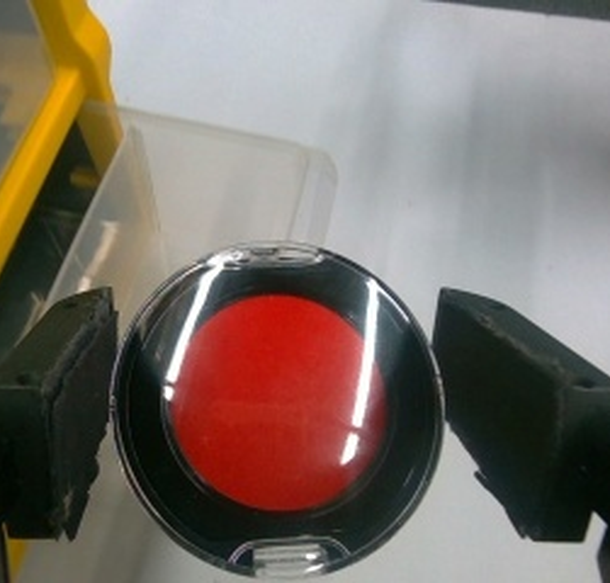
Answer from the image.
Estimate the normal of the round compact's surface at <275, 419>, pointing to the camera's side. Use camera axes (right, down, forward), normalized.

x=0.15, y=-0.32, z=-0.93

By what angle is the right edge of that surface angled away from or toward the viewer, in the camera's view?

away from the viewer by 6 degrees

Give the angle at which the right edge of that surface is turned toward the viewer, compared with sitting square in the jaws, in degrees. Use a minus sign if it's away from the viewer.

-1

